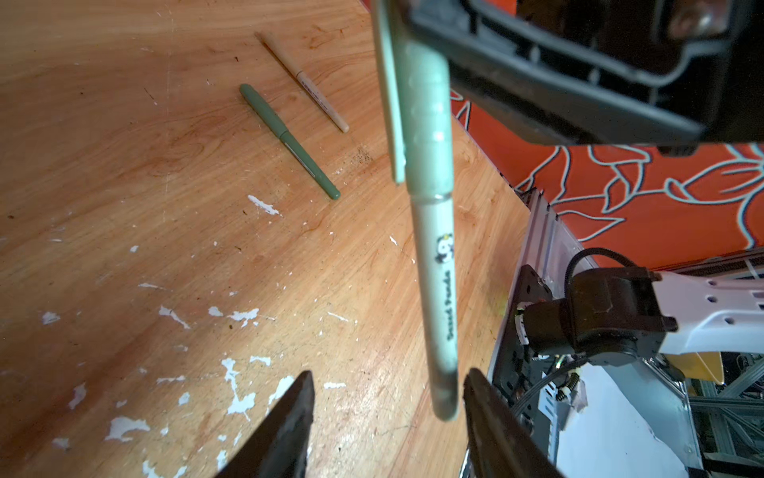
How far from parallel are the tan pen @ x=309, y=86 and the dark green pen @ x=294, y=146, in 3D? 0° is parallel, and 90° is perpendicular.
2 deg

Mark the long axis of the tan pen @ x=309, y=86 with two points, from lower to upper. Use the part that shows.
x=347, y=131 and x=263, y=31

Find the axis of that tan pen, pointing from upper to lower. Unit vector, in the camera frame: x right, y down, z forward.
x=0.68, y=0.72, z=0.12

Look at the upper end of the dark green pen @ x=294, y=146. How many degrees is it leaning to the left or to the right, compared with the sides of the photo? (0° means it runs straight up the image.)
left by 40 deg

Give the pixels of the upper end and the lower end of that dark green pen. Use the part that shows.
x=242, y=83 and x=337, y=198

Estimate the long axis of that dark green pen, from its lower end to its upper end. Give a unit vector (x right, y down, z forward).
x=-0.66, y=-0.74, z=-0.11

